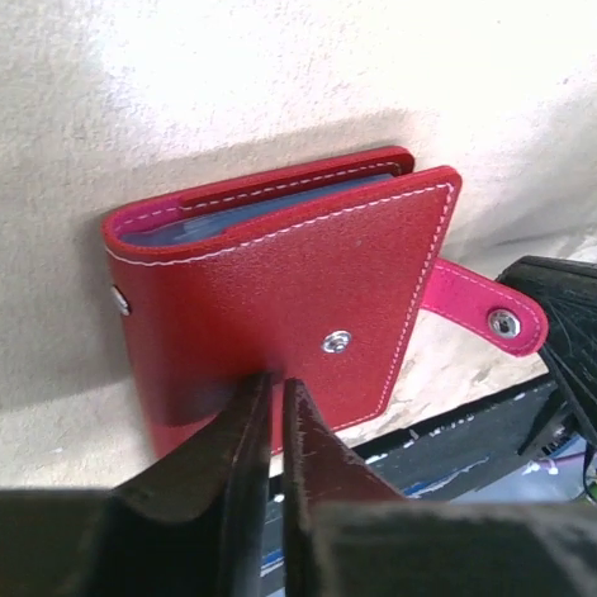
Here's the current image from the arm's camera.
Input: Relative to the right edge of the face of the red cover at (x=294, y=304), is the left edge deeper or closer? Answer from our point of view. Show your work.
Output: Normal (right, down, forward): (0.46, 0.66, -0.59)
Result: closer
